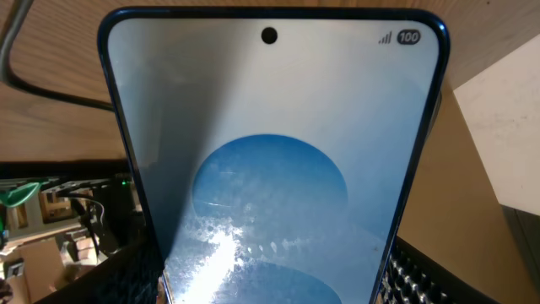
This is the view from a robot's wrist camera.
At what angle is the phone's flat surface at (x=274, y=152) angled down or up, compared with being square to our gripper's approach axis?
0°
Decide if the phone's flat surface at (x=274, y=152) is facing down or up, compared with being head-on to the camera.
down
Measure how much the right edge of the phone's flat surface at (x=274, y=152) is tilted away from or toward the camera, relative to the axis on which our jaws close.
1° toward
